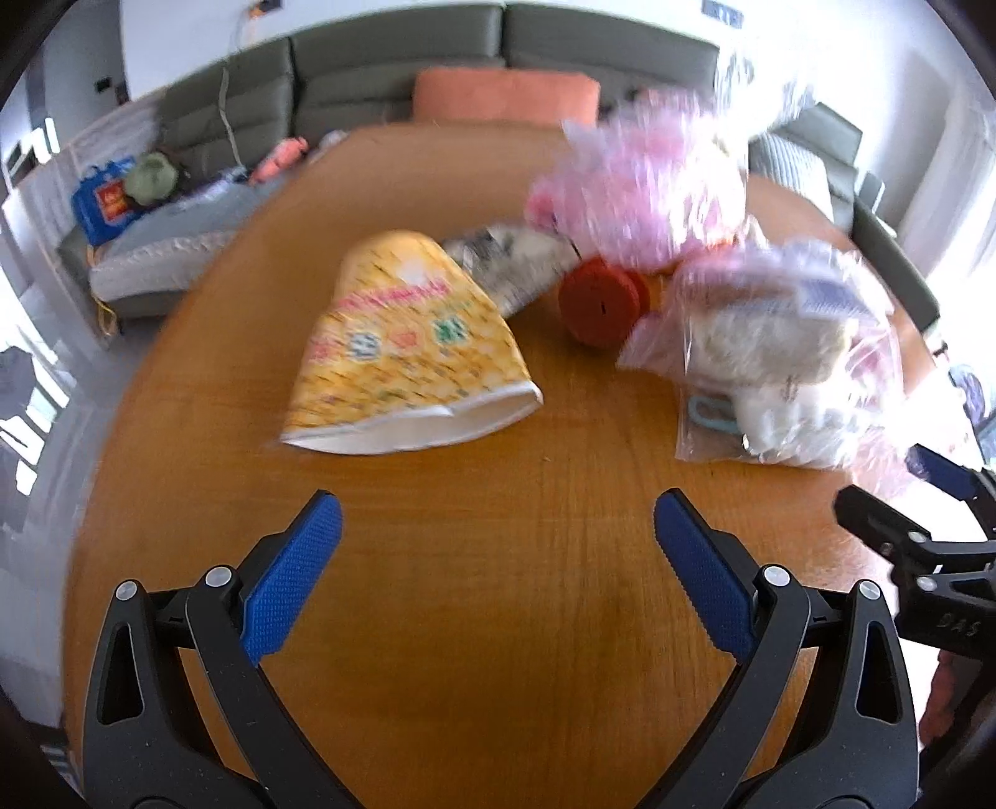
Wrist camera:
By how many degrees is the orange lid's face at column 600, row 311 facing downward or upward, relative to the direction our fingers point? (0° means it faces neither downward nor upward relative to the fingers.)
down by 9°

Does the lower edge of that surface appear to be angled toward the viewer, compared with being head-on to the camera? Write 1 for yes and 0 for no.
0

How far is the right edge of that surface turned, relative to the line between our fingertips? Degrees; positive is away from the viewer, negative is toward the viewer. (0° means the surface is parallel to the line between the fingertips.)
-19

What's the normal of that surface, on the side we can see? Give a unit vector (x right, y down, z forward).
x=-0.32, y=0.41, z=-0.85

